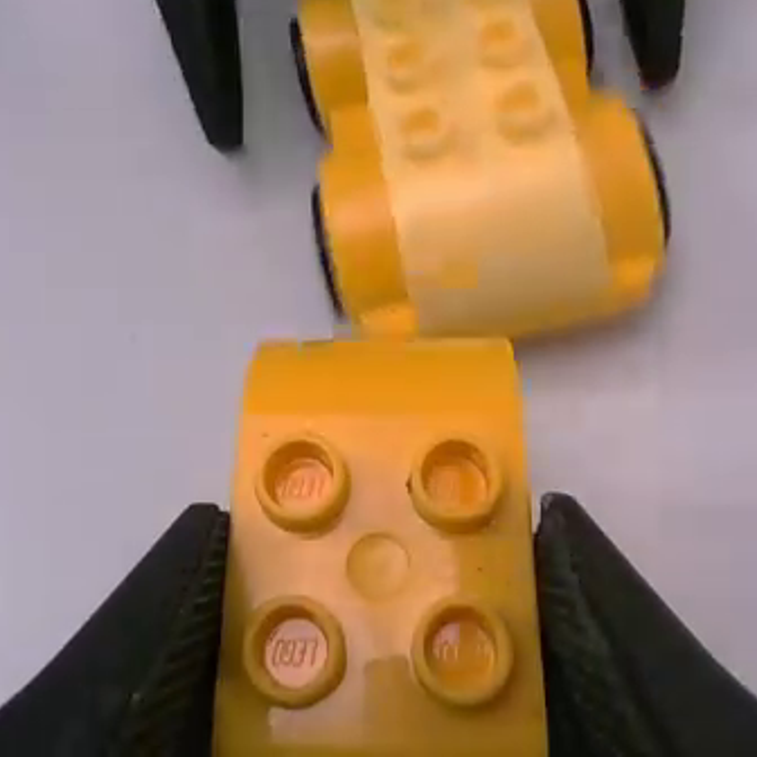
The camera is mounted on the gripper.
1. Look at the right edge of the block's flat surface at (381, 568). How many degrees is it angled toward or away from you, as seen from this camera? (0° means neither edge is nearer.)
5° toward
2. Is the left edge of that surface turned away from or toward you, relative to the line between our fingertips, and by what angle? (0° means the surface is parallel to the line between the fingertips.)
4° away
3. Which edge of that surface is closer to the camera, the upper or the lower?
lower
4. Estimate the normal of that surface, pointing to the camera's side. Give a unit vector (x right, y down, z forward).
[-0.08, -0.38, -0.92]
